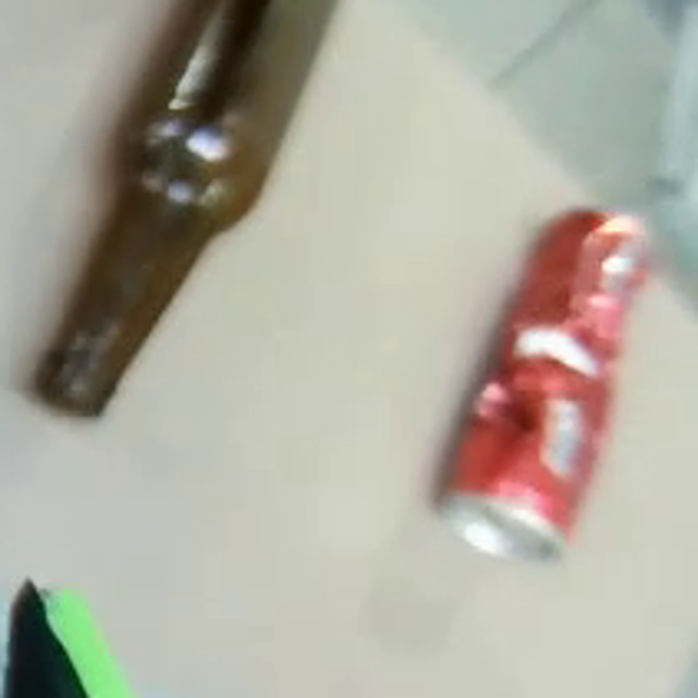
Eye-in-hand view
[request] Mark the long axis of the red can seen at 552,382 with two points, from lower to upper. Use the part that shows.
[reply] 494,555 and 598,204
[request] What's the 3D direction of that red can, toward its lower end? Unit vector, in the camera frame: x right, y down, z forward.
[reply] x=-0.35, y=0.88, z=-0.33
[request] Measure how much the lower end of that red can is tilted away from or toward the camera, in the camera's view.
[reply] toward the camera by 21°
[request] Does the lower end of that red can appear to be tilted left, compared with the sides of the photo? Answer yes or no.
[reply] yes
